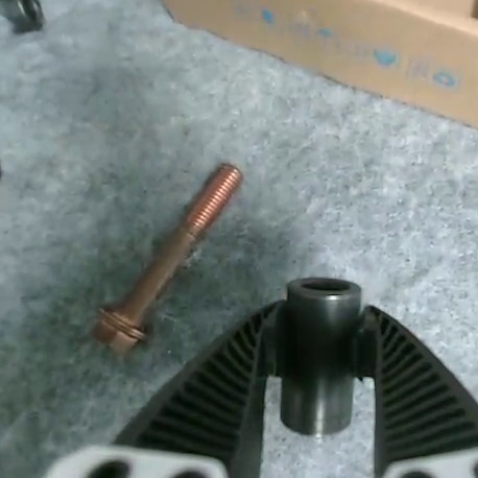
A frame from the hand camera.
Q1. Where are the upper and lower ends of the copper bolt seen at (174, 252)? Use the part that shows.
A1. (235, 167) and (106, 346)

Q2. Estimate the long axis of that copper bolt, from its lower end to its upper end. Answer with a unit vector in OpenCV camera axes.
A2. [0.54, -0.83, 0.16]

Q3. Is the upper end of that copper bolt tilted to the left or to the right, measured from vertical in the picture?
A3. right

